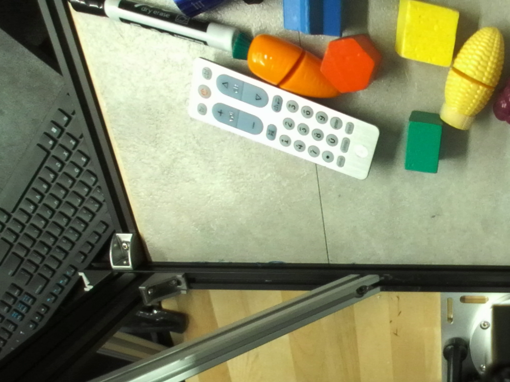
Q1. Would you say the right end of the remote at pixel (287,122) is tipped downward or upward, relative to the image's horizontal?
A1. Down.

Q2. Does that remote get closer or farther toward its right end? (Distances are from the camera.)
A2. Closer.

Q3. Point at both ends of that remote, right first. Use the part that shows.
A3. (373,157) and (187,83)

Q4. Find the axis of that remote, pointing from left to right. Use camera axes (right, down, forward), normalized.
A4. x=0.90, y=0.34, z=-0.26

